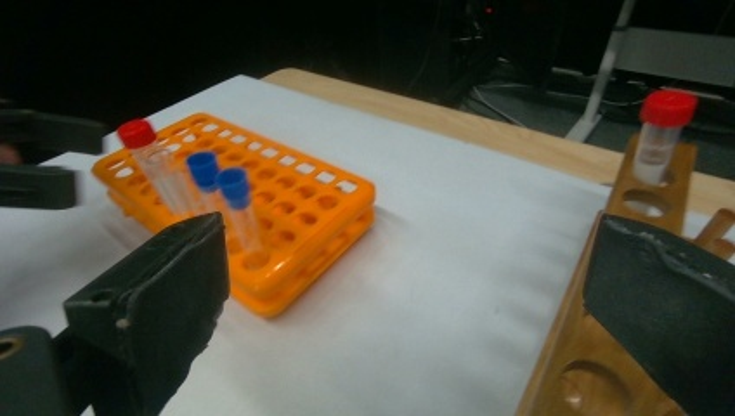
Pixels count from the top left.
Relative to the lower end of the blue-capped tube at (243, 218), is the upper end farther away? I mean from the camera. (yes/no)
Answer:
No.
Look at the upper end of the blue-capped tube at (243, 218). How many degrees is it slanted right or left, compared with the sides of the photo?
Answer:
18° left.
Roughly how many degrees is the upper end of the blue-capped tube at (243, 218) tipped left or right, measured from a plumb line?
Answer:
2° right.
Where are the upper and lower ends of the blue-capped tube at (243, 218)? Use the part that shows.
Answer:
(227, 168) and (259, 267)
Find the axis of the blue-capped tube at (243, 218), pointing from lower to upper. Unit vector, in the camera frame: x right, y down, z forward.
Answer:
[0.01, -0.71, -0.70]
